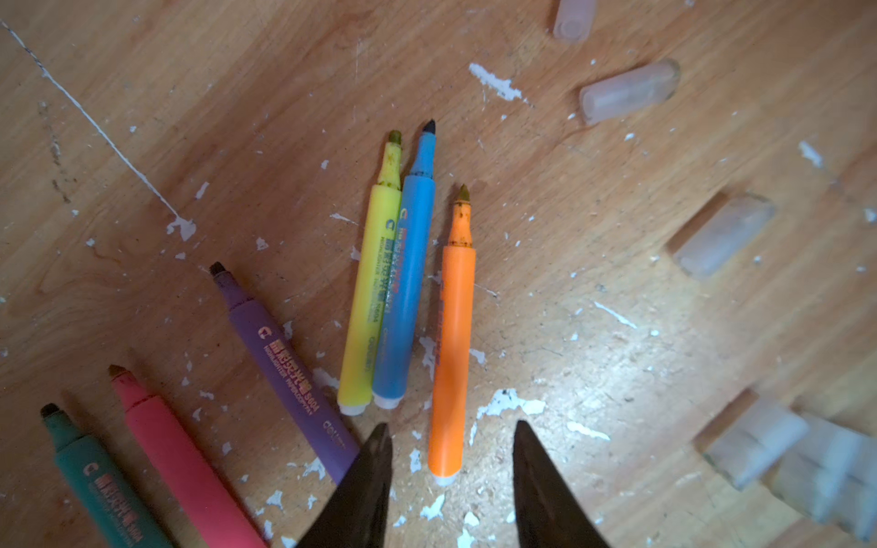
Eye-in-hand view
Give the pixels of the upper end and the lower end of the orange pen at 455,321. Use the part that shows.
464,185 and 445,479
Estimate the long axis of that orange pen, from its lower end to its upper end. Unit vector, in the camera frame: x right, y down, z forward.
x=0.07, y=-1.00, z=0.02
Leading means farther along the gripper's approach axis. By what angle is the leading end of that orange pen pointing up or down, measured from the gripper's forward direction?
Up by 61°.
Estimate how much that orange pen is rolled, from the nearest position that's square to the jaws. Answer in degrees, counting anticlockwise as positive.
-5
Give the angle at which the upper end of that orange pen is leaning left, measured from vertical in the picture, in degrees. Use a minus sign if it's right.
-4
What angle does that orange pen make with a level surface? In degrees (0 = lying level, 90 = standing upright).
2°.
